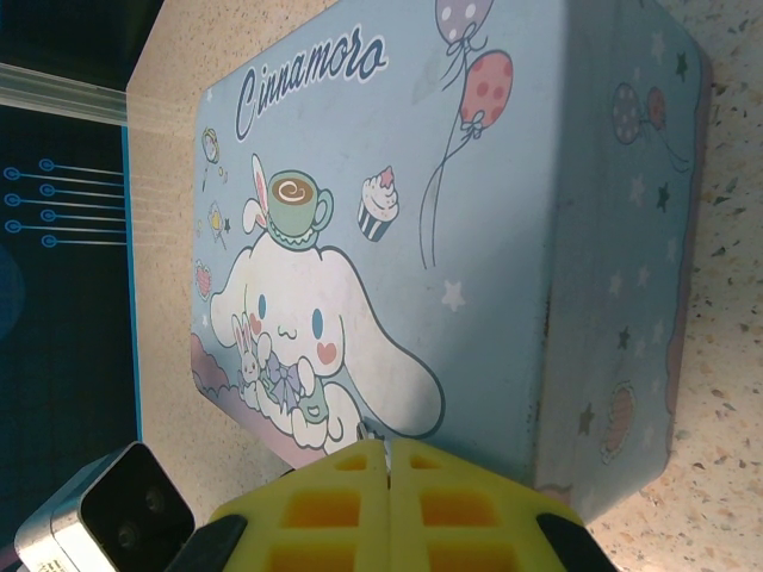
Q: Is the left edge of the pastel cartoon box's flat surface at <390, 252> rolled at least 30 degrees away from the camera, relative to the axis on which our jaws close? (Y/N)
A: Y
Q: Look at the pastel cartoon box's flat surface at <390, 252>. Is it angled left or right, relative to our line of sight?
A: Left.
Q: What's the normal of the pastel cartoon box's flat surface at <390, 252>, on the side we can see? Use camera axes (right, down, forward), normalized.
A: (-0.76, 0.03, -0.64)
